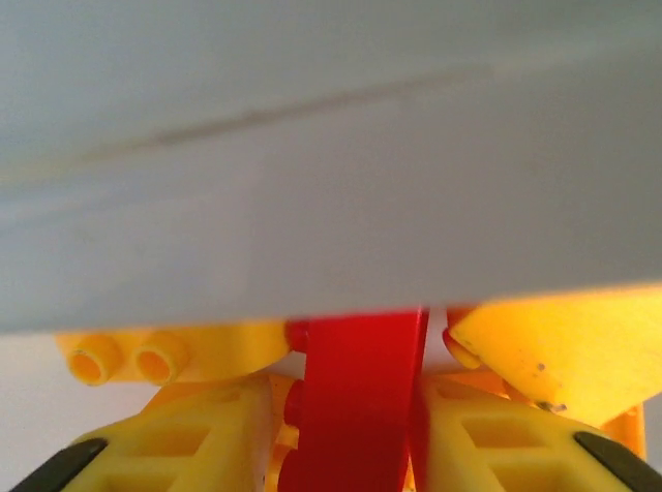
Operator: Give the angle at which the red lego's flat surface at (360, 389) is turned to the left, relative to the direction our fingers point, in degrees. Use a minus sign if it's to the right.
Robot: 10
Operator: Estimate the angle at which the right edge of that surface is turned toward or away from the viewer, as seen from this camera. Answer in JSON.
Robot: {"direction": "toward", "degrees": 6}
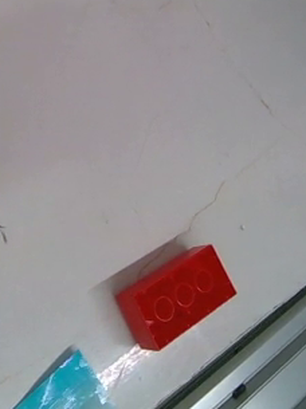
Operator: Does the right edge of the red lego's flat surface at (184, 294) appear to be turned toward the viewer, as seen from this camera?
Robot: nope
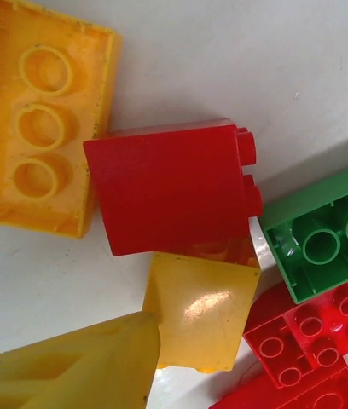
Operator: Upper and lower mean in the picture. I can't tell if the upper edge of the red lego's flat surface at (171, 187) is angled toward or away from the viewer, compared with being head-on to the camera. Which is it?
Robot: toward
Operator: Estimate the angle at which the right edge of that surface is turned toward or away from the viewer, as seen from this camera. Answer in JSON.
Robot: {"direction": "toward", "degrees": 8}
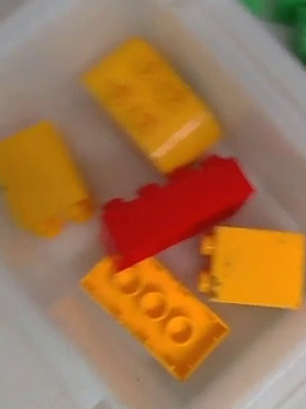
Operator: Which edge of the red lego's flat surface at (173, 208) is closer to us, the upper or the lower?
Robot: the lower edge
